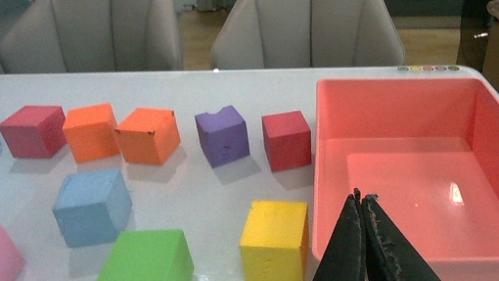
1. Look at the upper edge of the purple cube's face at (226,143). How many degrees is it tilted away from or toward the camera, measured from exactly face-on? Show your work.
Normal (right, down, forward): x=0.37, y=0.52, z=-0.77
Result: 34° toward the camera.
